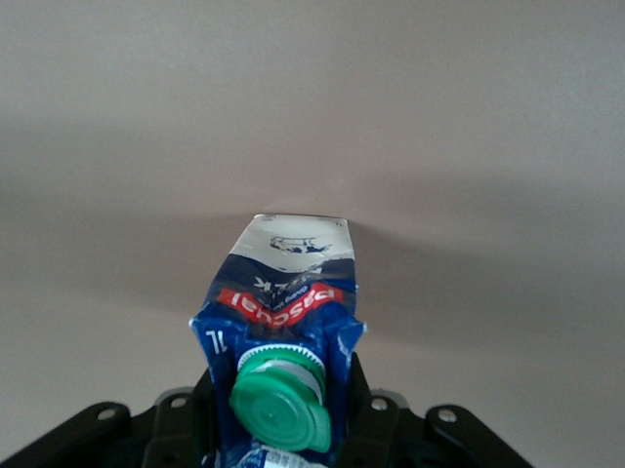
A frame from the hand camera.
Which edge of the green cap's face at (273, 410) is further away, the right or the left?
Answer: The left edge
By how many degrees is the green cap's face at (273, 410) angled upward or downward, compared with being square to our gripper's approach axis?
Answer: 4 degrees downward
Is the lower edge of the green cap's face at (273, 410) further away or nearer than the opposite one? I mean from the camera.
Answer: Further away
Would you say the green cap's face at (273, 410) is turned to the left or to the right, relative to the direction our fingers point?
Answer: To the left
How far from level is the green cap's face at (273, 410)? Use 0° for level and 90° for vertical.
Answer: 9 degrees
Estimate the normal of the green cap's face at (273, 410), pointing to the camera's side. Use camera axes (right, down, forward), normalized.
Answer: x=-0.17, y=0.18, z=-0.97
